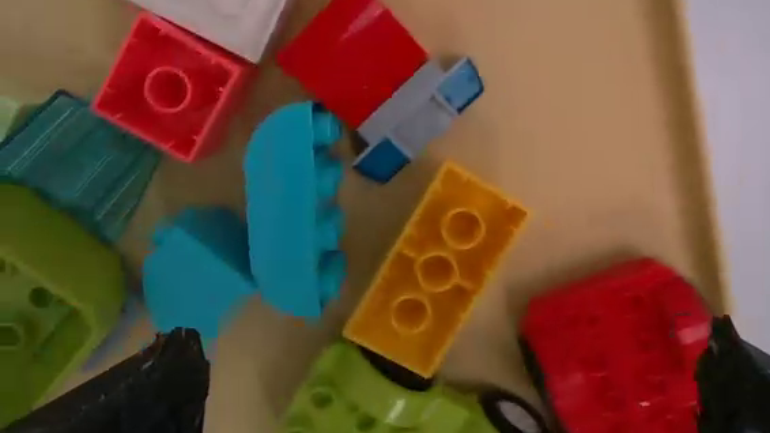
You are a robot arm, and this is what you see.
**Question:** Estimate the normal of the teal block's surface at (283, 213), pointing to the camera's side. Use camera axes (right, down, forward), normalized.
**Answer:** [-0.06, 0.26, -0.96]

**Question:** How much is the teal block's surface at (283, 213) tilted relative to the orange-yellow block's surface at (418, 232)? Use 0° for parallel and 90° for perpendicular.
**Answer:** 1 degree.

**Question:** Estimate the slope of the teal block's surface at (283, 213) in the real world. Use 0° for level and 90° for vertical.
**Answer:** 2 degrees.

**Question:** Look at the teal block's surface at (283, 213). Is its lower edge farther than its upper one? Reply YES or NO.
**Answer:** YES

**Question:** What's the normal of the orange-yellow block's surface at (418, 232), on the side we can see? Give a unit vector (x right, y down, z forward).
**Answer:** [-0.07, 0.27, -0.96]

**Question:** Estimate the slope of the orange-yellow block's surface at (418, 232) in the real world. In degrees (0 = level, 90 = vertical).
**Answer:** 2 degrees.

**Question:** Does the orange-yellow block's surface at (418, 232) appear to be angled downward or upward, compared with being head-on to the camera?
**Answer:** Downward.

